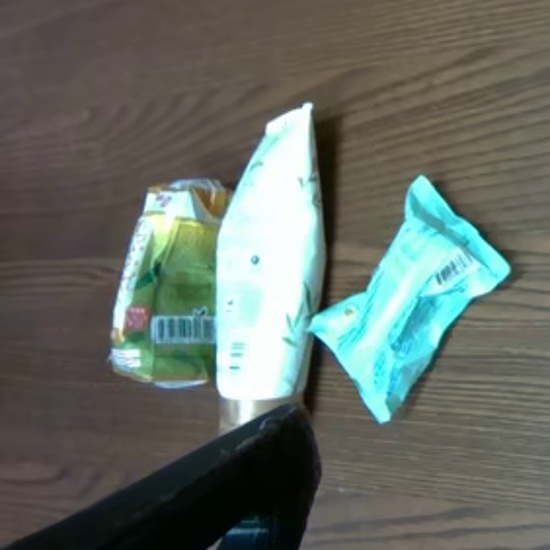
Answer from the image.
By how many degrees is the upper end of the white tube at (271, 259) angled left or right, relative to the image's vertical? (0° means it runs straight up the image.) right by 6°
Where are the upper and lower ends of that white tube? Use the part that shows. (288, 101) and (255, 426)
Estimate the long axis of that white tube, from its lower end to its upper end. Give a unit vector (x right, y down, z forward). x=0.07, y=-1.00, z=-0.01
